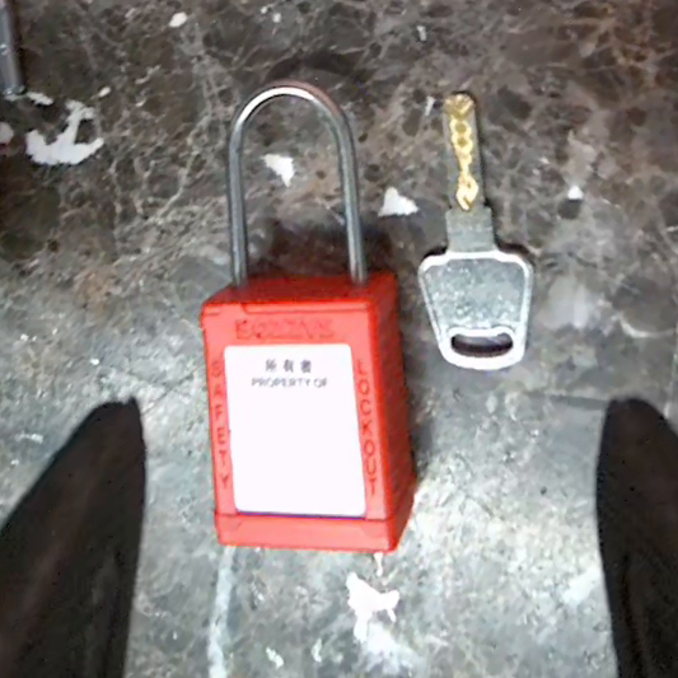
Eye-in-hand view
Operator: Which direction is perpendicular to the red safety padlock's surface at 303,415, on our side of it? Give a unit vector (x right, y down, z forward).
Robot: (-0.28, 0.30, -0.91)
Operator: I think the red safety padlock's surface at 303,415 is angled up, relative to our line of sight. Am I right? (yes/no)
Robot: no
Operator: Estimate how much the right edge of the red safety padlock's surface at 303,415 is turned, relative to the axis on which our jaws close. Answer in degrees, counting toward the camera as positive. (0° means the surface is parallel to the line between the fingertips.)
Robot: 16
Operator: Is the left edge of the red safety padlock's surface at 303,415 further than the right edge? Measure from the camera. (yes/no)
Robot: yes
